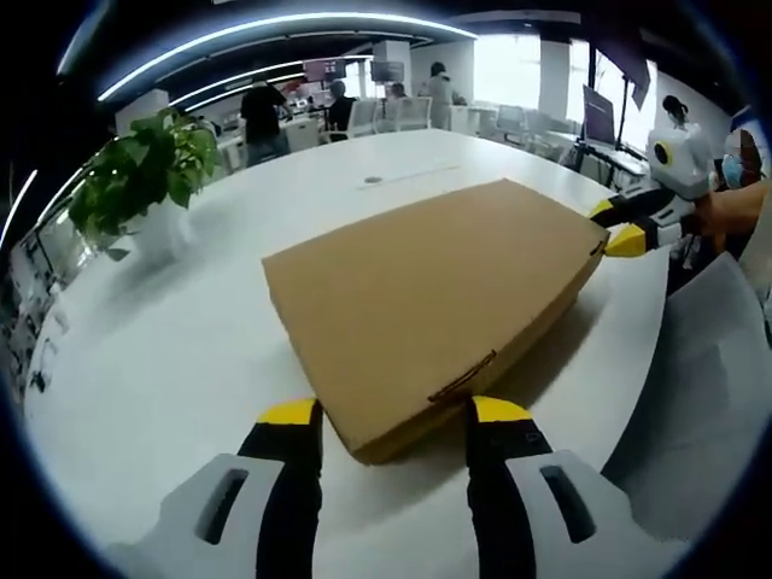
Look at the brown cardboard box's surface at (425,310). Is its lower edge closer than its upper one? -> Yes.
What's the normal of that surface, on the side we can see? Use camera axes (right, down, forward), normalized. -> [-0.07, -0.71, -0.70]
